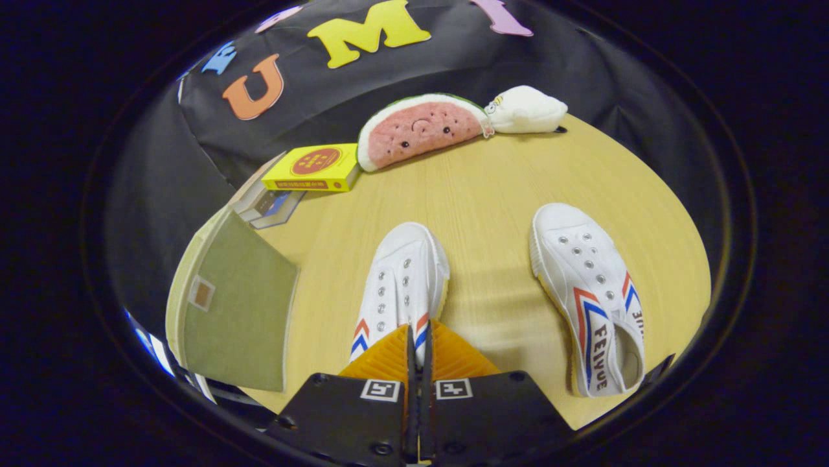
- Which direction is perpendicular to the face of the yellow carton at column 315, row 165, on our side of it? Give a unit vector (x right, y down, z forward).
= x=0.02, y=-0.53, z=-0.85
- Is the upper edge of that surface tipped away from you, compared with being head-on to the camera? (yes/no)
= Yes.
